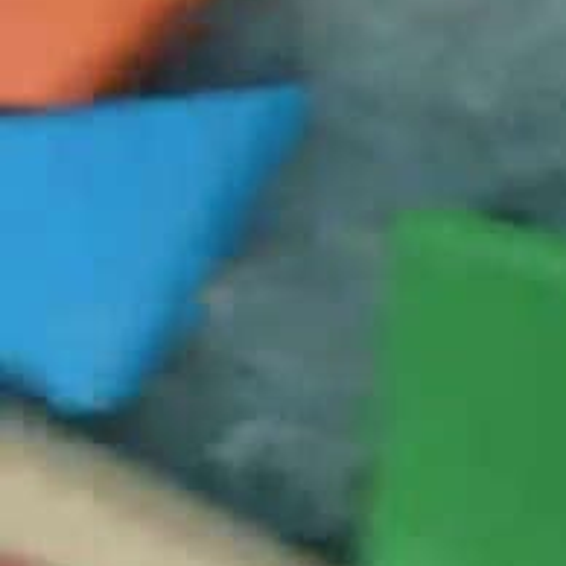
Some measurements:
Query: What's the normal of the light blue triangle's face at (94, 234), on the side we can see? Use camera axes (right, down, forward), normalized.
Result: [-0.40, 0.23, -0.89]
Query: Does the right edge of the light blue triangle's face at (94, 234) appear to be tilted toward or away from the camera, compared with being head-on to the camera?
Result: Toward.
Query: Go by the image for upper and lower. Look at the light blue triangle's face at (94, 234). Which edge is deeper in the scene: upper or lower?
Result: Lower.
